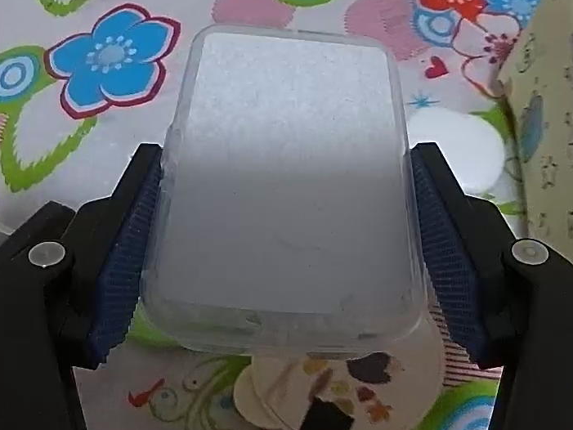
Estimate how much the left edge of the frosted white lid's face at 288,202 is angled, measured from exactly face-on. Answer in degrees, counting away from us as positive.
-2

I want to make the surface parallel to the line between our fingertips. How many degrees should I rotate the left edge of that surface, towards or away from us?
turn it away from us by 2 degrees

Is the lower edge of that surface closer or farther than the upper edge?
closer

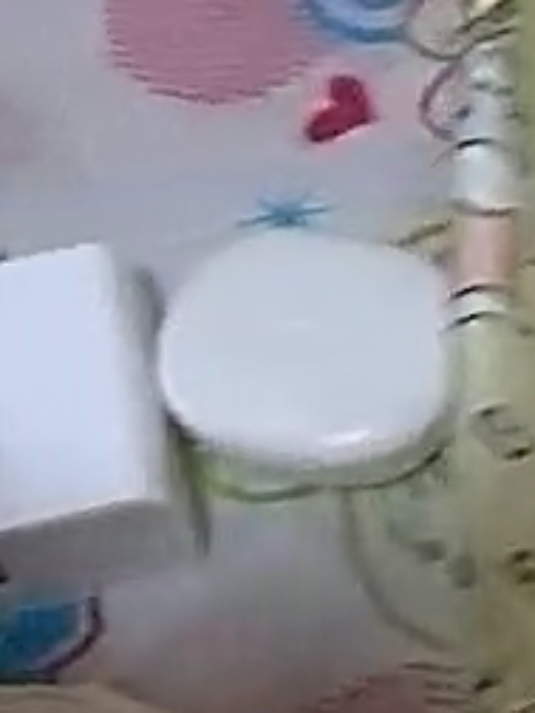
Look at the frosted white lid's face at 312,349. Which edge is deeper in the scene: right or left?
the left edge

